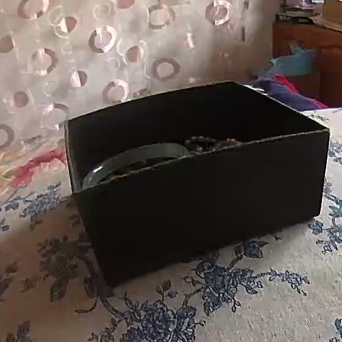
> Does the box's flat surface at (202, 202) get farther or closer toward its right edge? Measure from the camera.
Farther
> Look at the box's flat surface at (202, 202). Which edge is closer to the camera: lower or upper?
Upper
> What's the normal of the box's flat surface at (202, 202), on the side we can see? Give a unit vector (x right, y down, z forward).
x=0.29, y=0.39, z=-0.87
